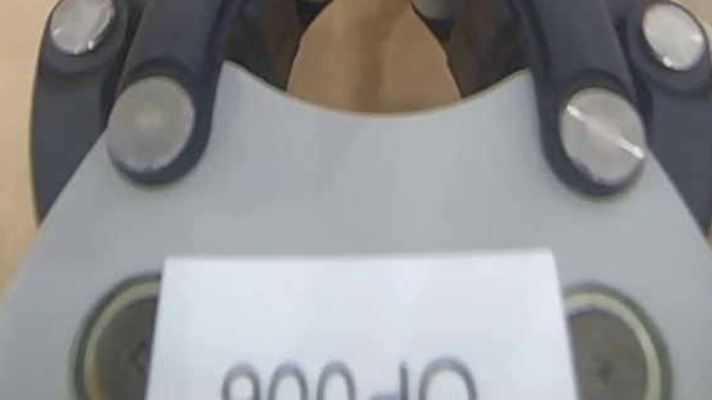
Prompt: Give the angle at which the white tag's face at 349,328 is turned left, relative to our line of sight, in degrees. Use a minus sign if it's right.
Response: 2

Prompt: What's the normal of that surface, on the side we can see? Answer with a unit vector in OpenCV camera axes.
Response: x=-0.02, y=-0.18, z=-0.98

